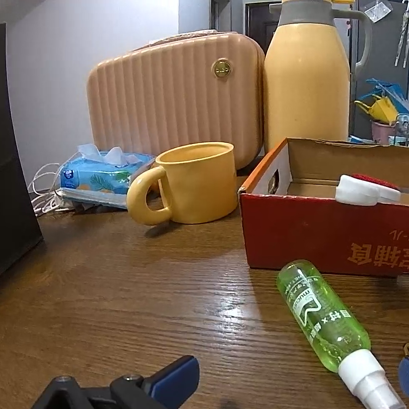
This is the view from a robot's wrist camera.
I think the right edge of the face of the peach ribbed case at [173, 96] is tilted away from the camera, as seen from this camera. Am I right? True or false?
false
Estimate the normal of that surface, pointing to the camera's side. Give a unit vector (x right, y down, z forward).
(-0.28, 0.39, -0.88)
